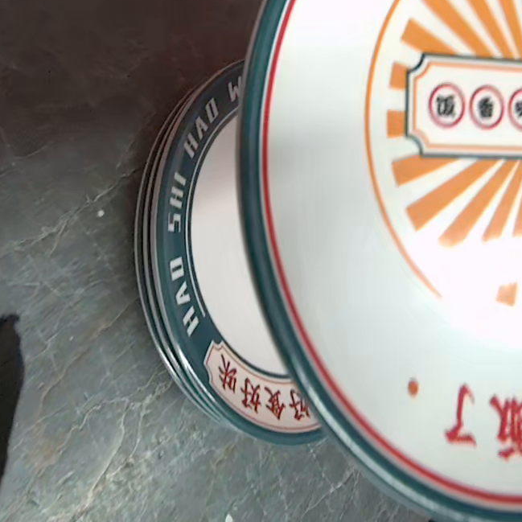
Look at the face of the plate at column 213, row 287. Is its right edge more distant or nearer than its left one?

More distant

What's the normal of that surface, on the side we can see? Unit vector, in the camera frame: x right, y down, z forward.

[0.60, -0.02, -0.80]

